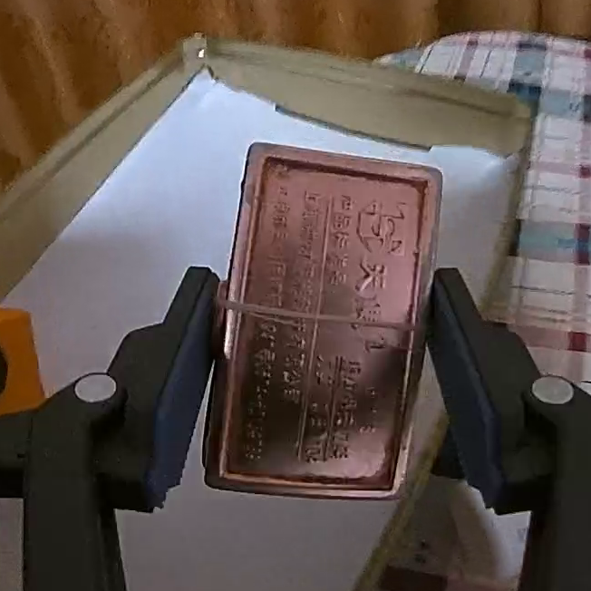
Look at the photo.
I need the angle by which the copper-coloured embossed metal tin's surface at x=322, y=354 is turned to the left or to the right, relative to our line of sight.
4 degrees to the right

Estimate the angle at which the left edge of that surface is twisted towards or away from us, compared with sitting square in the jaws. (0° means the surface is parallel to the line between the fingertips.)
4 degrees towards us

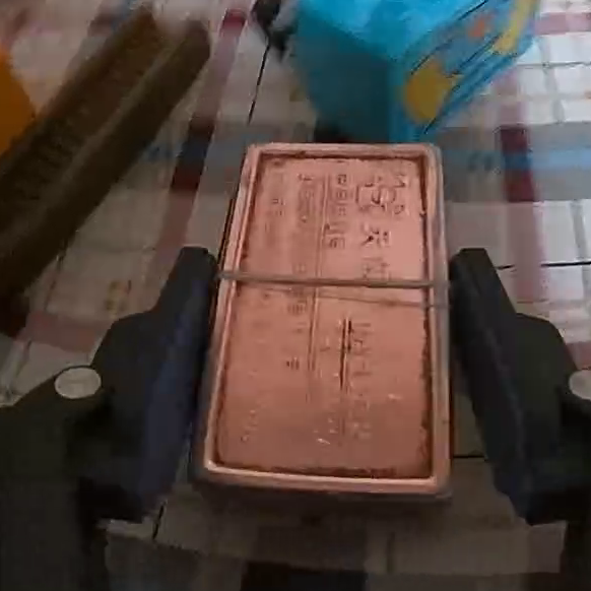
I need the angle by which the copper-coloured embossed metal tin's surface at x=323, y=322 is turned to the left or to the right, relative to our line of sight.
5 degrees to the left

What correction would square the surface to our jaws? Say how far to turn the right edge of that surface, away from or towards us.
turn it 5 degrees away from us

